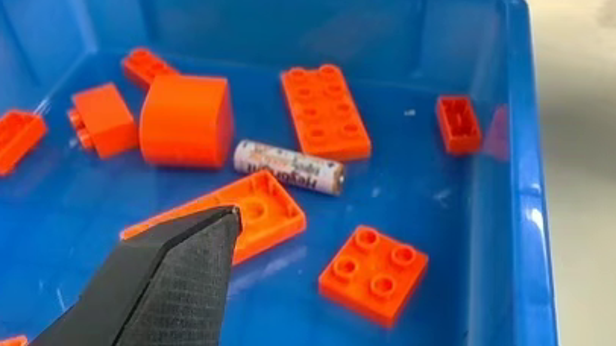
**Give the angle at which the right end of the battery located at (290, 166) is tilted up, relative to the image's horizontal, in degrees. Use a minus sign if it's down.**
-17

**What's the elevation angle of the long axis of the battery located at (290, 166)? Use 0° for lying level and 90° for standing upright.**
4 degrees

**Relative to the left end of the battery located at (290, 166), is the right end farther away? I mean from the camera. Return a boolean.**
false

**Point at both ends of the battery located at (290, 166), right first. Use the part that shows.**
(343, 182) and (235, 149)

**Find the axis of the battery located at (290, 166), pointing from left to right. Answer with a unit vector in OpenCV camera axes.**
(0.93, 0.28, -0.24)

